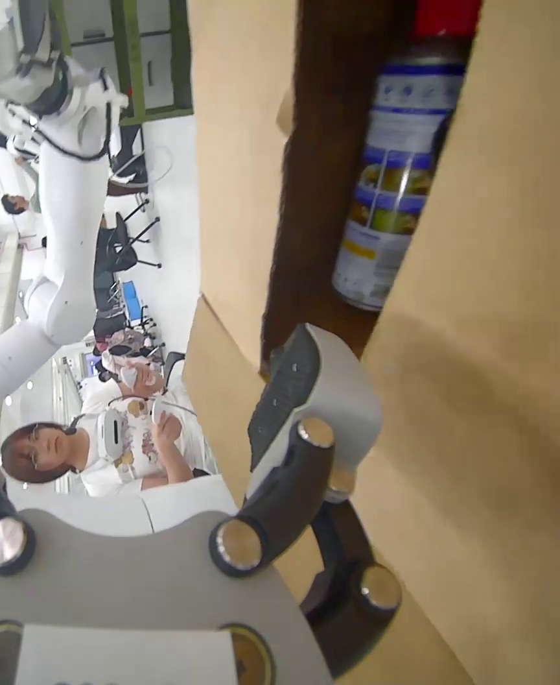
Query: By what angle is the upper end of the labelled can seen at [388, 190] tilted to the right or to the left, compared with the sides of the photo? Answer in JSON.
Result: {"direction": "right", "degrees": 15}
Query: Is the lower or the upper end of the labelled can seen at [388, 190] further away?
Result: lower
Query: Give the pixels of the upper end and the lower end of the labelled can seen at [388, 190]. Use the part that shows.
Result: [420, 45] and [352, 306]
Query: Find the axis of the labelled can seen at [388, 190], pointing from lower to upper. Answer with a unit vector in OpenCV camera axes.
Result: x=0.10, y=-0.68, z=-0.73
